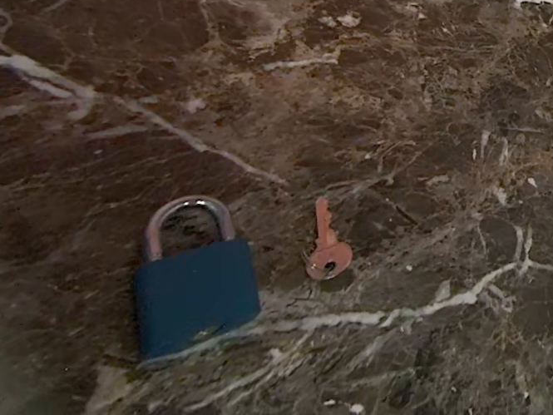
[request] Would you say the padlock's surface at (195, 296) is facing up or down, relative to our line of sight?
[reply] Up.
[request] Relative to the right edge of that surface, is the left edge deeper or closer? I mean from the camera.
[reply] Closer.
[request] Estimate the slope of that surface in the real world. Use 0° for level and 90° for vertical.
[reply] 5°.
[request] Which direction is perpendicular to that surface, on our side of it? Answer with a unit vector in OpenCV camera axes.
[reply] [0.32, -0.42, -0.85]
